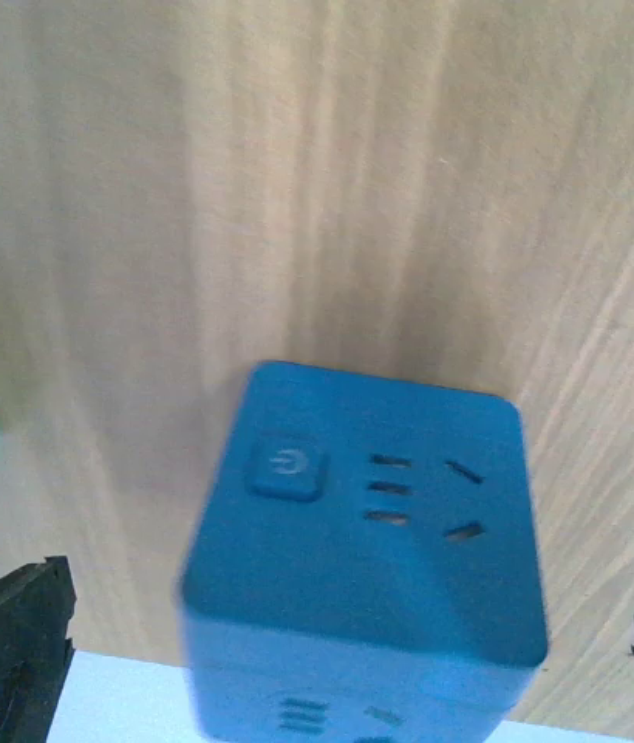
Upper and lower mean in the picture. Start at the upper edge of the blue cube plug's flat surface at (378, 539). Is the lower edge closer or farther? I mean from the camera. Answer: closer
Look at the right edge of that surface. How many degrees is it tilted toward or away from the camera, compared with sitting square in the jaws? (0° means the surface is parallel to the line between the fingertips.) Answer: away by 7°
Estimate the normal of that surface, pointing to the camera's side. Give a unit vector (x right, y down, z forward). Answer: (0.07, -0.76, -0.65)
